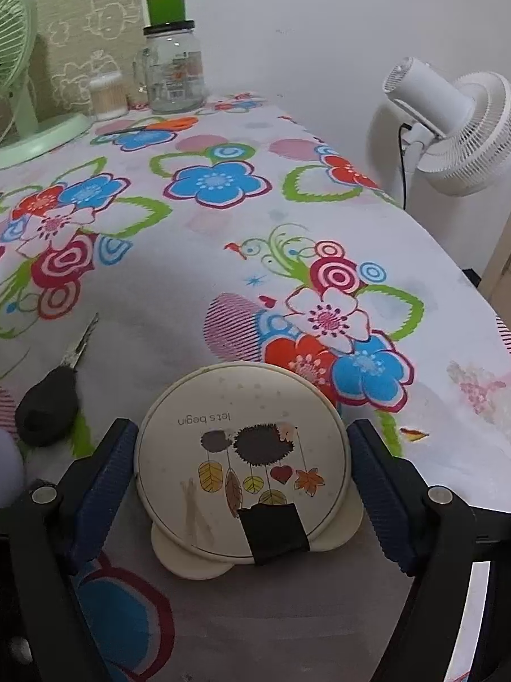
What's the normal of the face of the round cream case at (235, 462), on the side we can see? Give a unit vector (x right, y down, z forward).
(0.01, -0.59, -0.81)

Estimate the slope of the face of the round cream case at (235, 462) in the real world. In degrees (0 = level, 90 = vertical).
2°

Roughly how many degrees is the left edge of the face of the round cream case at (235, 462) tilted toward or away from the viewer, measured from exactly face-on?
3° away from the viewer

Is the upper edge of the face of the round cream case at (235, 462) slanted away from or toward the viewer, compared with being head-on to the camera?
away from the viewer

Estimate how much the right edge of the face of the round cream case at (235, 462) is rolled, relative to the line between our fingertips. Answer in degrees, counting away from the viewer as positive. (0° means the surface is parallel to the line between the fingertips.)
-2

